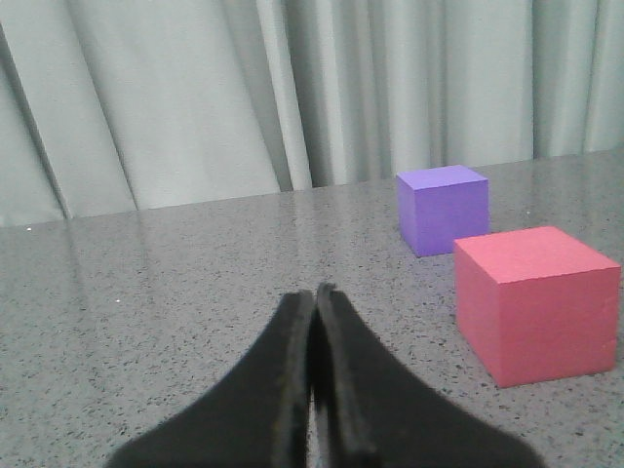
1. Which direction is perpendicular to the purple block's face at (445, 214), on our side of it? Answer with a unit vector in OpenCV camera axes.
(0.06, 0.35, -0.94)
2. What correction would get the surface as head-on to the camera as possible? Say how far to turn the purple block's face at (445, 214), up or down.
Turn it 19° up
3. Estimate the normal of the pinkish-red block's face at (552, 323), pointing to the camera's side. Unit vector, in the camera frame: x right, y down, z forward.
(0.04, 0.35, -0.94)
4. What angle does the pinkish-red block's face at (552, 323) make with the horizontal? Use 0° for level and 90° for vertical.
90°
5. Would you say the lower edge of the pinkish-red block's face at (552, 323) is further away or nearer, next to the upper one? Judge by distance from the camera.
Further away
